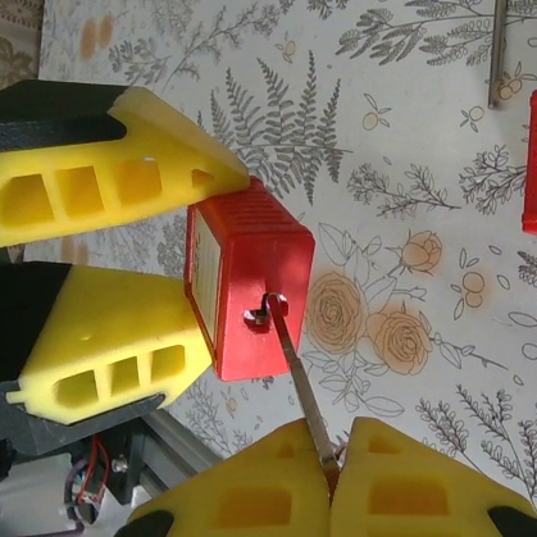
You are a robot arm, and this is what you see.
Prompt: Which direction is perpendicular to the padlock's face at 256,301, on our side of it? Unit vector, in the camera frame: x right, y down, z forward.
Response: [0.26, 0.44, -0.86]

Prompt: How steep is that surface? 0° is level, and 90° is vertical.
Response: 70 degrees

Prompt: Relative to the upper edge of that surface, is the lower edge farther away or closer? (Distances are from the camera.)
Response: Farther away

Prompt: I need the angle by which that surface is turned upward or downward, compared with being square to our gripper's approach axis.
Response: Down by 2 degrees

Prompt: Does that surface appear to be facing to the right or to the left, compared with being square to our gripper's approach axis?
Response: Right

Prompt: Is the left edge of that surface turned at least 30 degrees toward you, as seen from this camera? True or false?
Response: False

